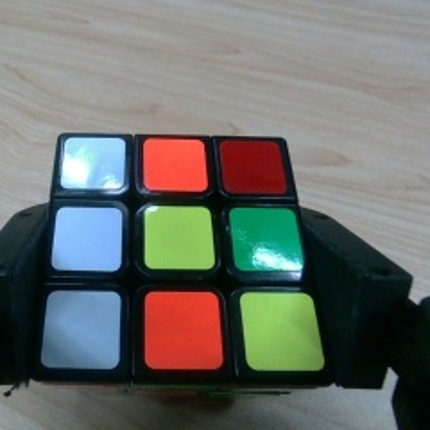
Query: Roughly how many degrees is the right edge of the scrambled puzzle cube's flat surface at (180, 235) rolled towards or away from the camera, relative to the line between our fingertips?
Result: 1° towards.
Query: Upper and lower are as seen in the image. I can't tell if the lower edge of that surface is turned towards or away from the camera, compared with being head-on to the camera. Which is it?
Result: Towards.
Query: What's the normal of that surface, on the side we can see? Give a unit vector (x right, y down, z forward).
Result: [0.19, -0.45, -0.87]
